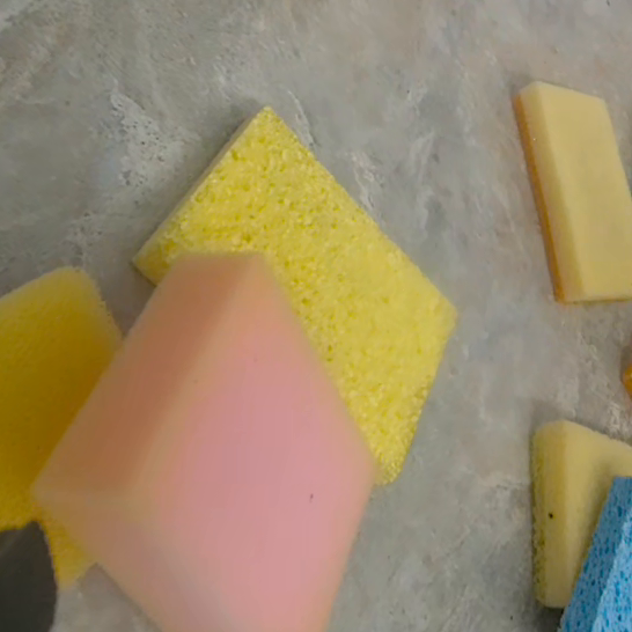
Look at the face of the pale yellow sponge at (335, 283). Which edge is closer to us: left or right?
the left edge
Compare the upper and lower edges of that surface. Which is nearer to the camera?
the lower edge
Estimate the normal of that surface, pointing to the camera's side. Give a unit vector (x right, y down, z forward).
[0.57, -0.20, -0.79]
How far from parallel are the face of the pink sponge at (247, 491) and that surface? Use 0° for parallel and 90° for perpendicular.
26°
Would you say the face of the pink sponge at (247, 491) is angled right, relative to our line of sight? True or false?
true
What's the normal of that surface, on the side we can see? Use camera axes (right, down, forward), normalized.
[0.85, 0.03, -0.53]
